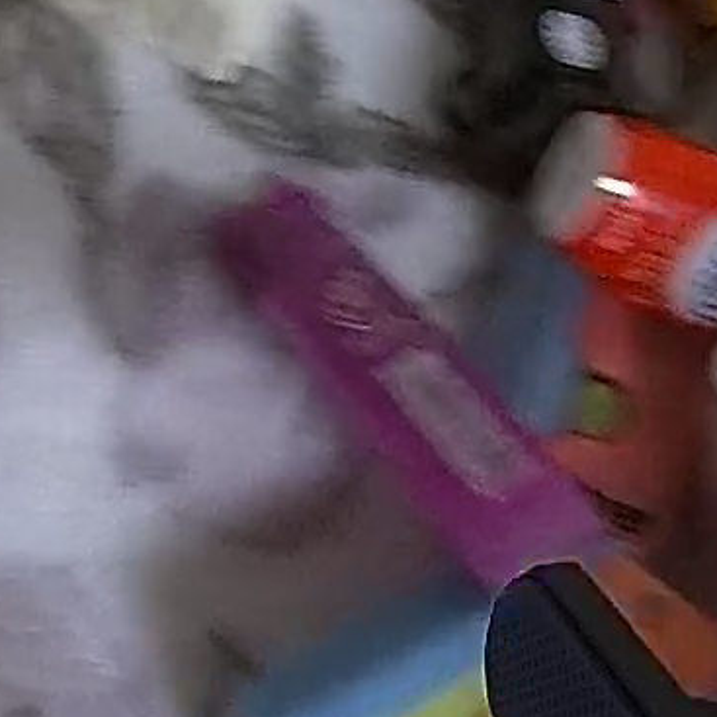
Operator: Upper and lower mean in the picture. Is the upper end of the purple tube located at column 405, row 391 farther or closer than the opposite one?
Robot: farther
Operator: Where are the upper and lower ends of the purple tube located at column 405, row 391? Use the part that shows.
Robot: column 237, row 199 and column 567, row 585
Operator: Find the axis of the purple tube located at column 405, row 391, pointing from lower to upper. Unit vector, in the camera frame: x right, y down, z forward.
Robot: x=-0.58, y=-0.66, z=0.47
